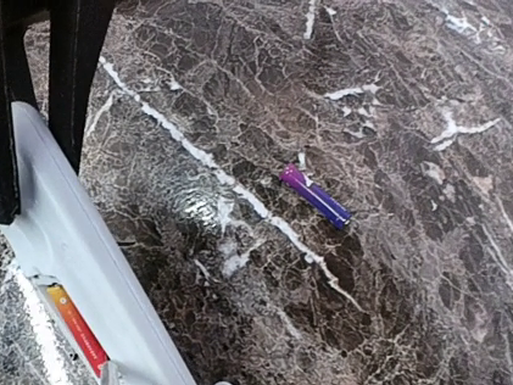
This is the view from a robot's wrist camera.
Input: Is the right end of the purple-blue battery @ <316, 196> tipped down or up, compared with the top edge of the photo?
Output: Down.
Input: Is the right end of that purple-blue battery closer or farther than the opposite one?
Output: Closer.
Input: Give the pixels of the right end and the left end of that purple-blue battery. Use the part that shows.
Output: <347, 223> and <283, 170>
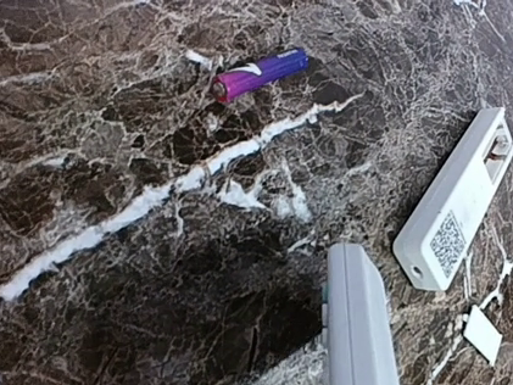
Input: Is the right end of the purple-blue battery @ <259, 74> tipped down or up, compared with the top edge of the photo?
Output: Up.
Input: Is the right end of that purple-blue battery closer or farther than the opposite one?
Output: Farther.
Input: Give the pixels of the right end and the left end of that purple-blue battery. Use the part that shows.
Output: <307, 57> and <212, 93>
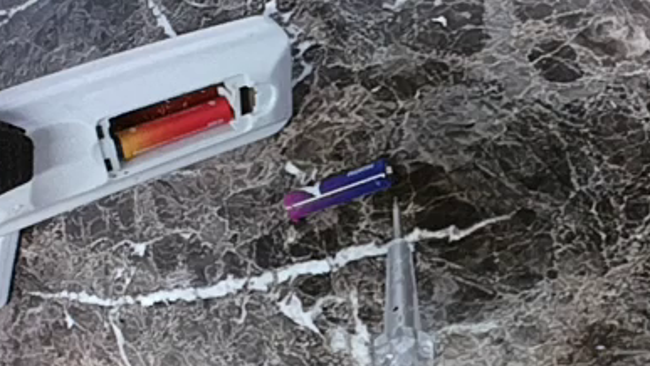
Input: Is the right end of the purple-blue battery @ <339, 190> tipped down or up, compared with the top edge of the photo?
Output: Up.
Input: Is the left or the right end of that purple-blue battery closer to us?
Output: The right end.
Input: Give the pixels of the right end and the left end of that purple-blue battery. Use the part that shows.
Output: <392, 171> and <286, 208>
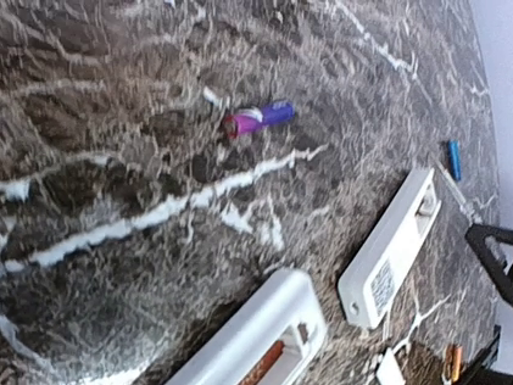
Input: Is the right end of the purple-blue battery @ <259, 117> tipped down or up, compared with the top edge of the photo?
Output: Up.
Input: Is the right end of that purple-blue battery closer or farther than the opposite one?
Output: Farther.
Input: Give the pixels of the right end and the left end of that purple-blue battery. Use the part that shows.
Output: <294, 108> and <224, 127>
